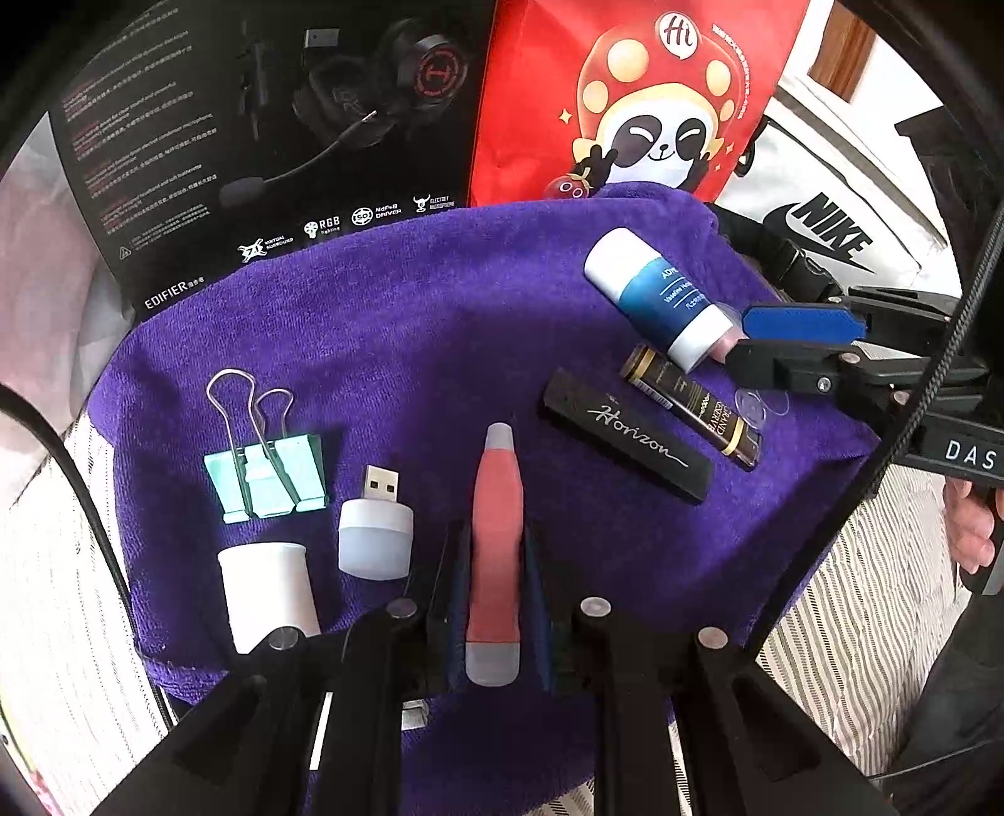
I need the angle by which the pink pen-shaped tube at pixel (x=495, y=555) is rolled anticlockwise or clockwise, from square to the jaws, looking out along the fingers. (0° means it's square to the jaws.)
Clockwise by 3 degrees.
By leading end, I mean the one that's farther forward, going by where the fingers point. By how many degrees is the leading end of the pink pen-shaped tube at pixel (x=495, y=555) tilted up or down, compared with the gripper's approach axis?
Up by 49 degrees.
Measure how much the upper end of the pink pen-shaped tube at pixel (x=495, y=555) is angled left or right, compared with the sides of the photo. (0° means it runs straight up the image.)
Right by 2 degrees.
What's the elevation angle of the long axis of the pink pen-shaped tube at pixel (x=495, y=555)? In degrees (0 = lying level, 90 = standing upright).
1 degree.
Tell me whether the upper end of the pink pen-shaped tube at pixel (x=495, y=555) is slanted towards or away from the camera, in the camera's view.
Away.
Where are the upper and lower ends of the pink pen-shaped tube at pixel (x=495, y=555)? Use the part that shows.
(x=499, y=423) and (x=490, y=686)
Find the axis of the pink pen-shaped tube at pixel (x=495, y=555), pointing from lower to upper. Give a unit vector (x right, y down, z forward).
(0.03, -0.86, 0.50)
